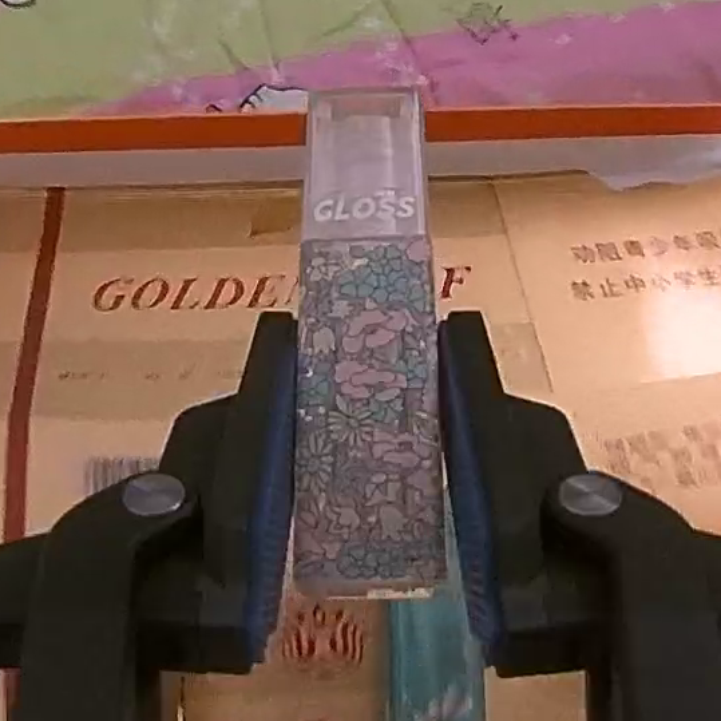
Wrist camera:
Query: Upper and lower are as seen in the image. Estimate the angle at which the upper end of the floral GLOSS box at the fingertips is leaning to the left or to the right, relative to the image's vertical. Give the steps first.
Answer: Ends: upper [366, 89]; lower [367, 601]
Result: 0 degrees
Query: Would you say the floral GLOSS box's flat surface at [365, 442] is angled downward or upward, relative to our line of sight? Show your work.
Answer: Normal (right, down, forward): (0.00, -0.32, -0.95)
Result: upward
